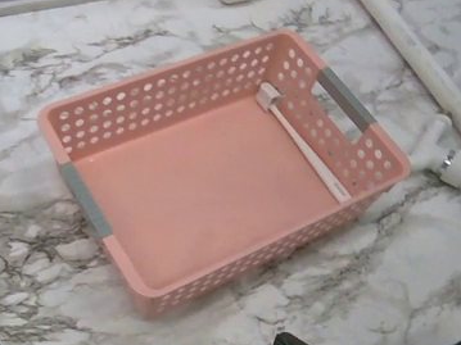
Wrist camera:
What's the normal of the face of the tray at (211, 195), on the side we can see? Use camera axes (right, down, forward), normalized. (0.22, -0.58, -0.78)
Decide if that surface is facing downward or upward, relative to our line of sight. up
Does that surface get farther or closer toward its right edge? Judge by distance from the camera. farther
